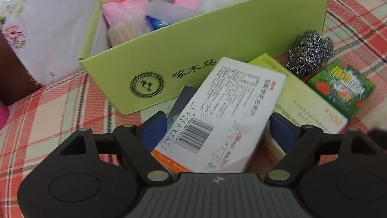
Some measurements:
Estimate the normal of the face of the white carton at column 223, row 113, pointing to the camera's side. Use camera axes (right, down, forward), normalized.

x=-0.18, y=-0.57, z=-0.80

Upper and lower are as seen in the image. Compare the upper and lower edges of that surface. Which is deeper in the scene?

upper

